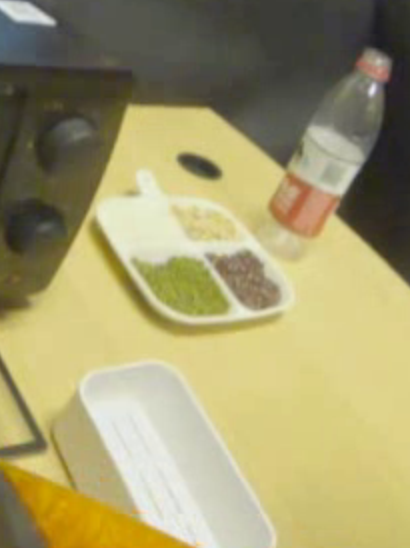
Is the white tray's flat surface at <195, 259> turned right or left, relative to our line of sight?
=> Right
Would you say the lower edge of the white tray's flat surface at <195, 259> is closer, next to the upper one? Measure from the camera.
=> Yes
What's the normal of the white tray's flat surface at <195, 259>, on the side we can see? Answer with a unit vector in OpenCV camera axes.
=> x=0.44, y=-0.65, z=-0.62
